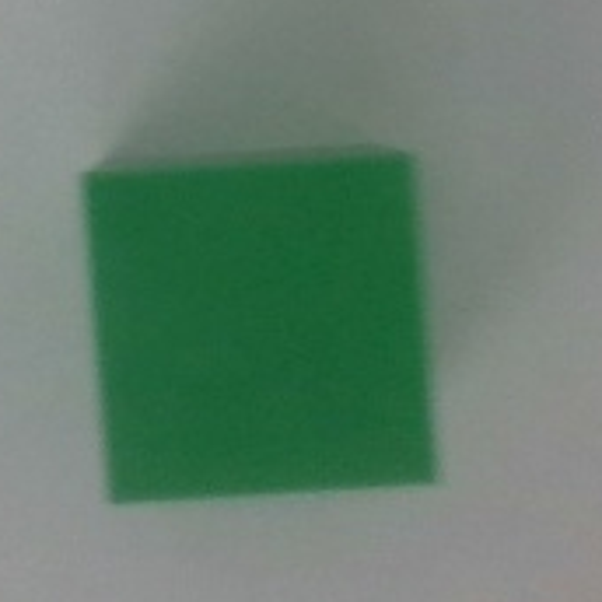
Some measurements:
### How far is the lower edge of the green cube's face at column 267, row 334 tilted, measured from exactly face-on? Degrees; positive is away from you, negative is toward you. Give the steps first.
Normal (right, down, forward): [0.06, 0.12, -0.99]
Result: 8

